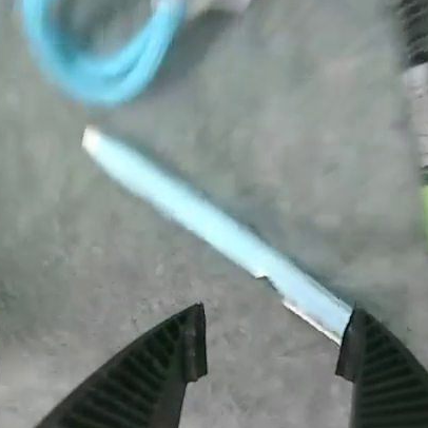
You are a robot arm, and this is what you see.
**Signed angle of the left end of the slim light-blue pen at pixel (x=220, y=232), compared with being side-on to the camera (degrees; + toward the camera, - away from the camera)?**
5

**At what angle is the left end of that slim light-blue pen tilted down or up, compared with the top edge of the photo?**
Up by 36°.

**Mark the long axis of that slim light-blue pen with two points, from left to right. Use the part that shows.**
(x=83, y=131) and (x=351, y=328)

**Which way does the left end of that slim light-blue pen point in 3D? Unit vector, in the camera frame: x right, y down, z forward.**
(-0.80, -0.59, -0.04)

